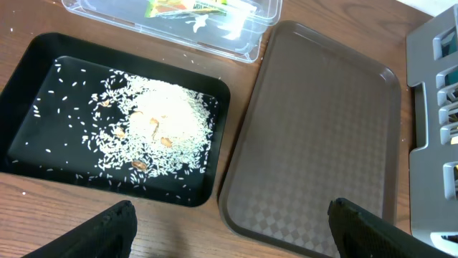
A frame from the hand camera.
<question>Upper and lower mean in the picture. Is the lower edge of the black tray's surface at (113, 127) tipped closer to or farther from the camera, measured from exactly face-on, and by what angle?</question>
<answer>Closer by 17°.</answer>
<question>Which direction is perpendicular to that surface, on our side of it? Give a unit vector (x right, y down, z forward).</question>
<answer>[0.24, -0.28, -0.93]</answer>
